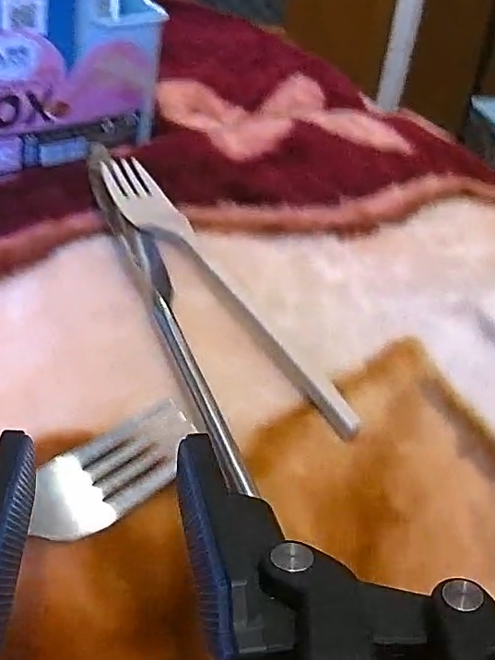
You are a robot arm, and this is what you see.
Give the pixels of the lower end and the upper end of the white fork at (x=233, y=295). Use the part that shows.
(x=355, y=435) and (x=105, y=160)
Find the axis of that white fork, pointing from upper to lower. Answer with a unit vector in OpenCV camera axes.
[0.58, 0.66, -0.48]
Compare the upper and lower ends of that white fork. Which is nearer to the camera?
Lower.
